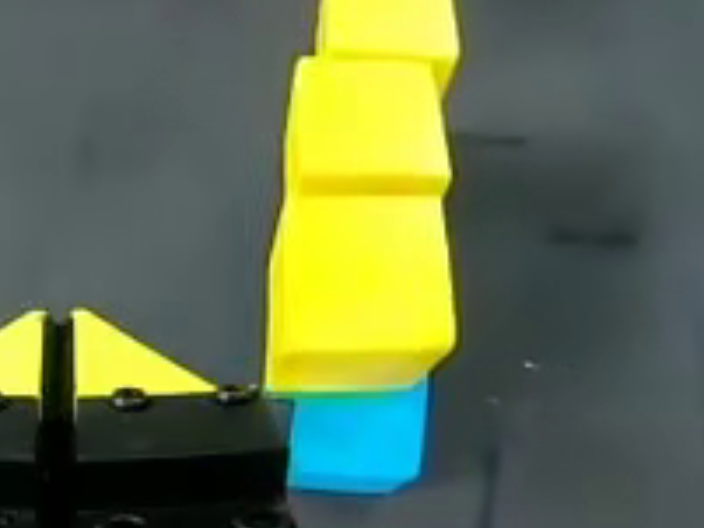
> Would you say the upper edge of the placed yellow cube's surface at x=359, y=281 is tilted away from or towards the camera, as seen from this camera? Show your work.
Normal (right, down, forward): (0.18, -0.40, -0.90)
Result: Away from the camera
